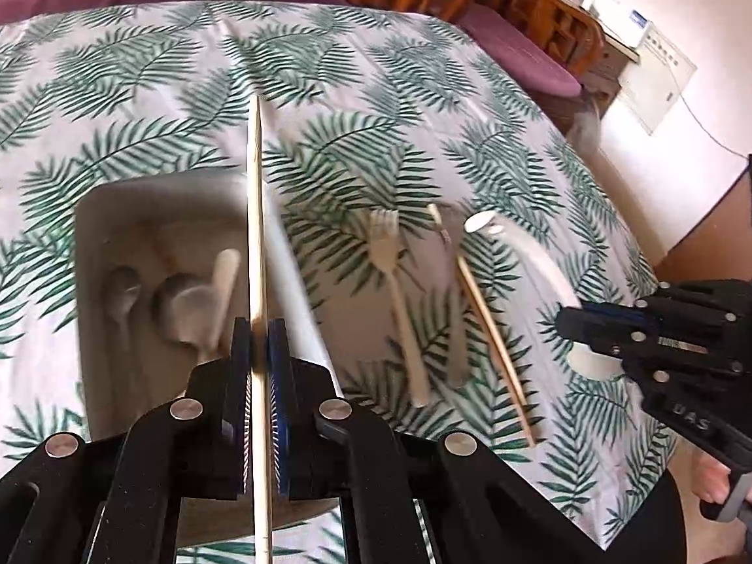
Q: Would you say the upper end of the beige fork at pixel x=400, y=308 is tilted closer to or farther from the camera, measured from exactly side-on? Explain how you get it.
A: Ends: upper x=372, y=210; lower x=422, y=406
Axis, lower to upper (right, down, forward): (-0.22, -0.87, 0.44)
Result: Farther from the camera
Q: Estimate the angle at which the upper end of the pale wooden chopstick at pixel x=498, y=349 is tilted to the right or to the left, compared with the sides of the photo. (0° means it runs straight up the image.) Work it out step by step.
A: Ends: upper x=455, y=253; lower x=534, y=447
Result: To the left by 22 degrees
